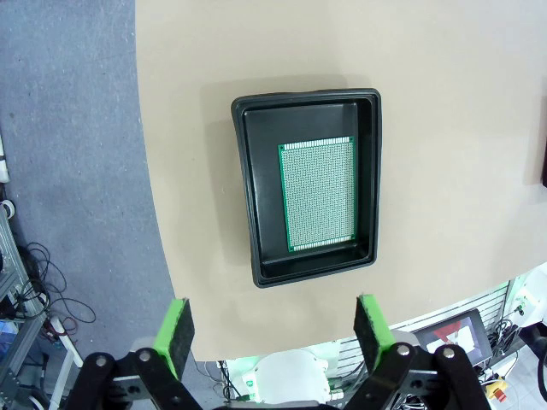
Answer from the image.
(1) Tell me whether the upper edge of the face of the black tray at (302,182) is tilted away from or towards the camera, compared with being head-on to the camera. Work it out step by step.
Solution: Normal (right, down, forward): x=0.19, y=0.36, z=-0.91
Result: Towards.
